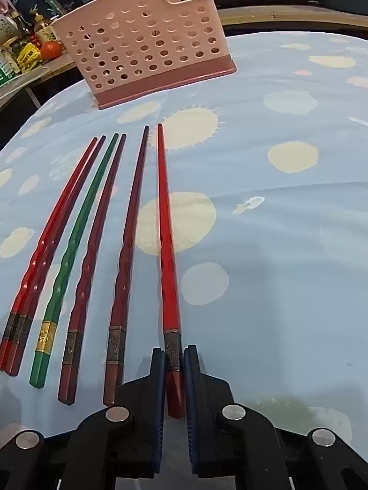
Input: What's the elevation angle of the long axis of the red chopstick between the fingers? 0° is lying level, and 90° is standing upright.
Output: 0 degrees
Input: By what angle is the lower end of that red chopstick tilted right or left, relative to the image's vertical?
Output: right by 3 degrees
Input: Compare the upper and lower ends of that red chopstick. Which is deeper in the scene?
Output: the upper end
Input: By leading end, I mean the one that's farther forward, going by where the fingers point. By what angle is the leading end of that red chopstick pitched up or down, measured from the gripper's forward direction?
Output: up by 43 degrees
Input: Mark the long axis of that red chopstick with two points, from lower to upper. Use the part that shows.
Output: (177, 418) and (159, 123)
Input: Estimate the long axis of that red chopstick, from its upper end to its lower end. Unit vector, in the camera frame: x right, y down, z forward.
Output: (0.08, 0.77, -0.64)
